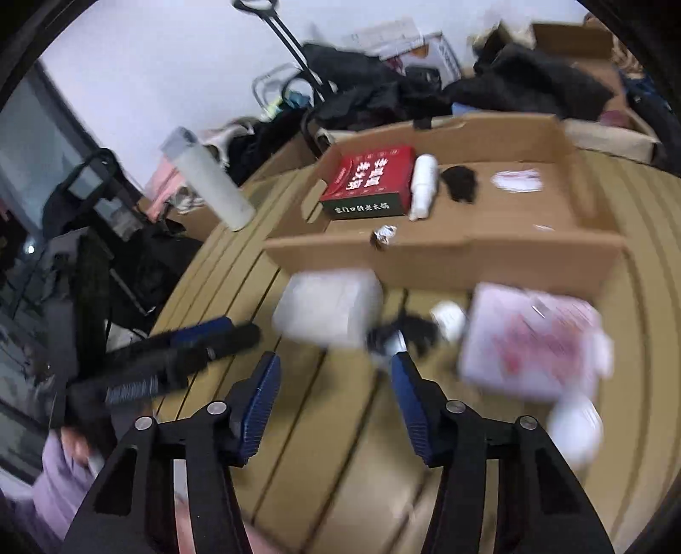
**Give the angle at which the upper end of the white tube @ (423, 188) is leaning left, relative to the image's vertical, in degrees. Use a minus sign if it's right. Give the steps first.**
Ends: upper (428, 154); lower (418, 222)
Result: -8

